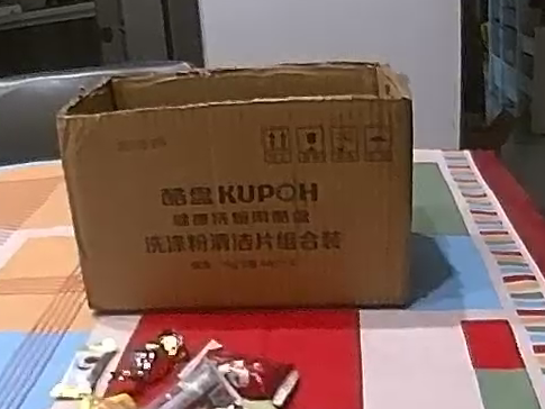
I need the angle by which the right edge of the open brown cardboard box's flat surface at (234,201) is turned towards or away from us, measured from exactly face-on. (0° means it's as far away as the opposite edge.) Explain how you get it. Normal (right, down, forward): [-0.04, 0.37, -0.93]
Result: 6 degrees towards
